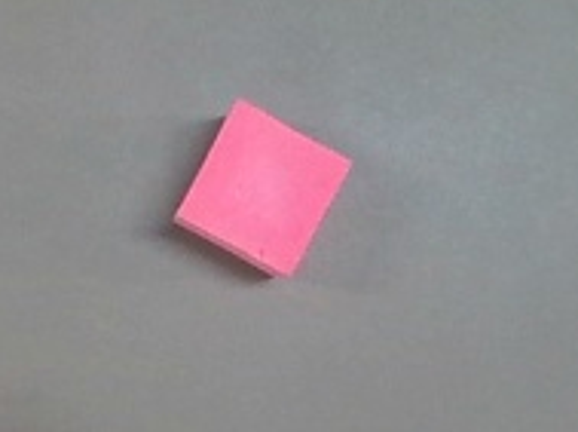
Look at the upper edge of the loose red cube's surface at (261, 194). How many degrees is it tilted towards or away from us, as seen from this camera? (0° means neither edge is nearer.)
4° away
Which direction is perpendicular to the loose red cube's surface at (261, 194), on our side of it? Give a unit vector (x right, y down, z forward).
x=0.10, y=-0.06, z=-0.99
